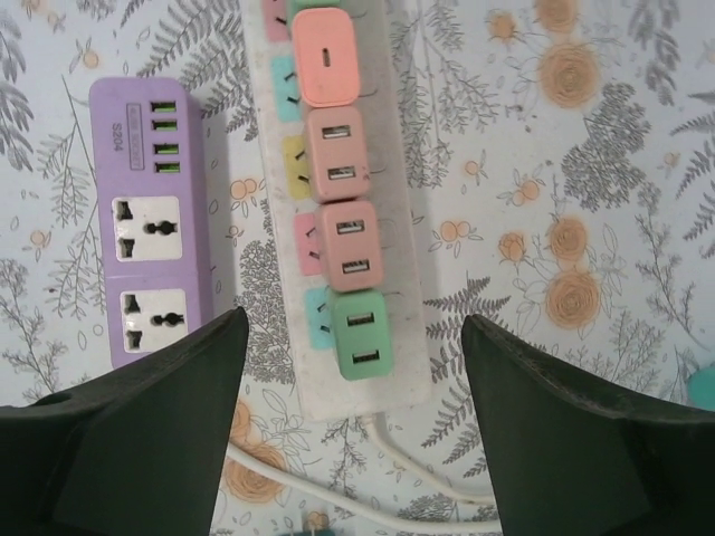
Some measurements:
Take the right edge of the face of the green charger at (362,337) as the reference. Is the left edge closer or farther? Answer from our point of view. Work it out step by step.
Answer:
Normal (right, down, forward): x=0.13, y=0.12, z=-0.98
Result: closer
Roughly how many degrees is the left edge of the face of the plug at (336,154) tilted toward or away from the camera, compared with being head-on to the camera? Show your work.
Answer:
Normal (right, down, forward): x=0.09, y=0.07, z=-0.99
Result: 3° toward the camera
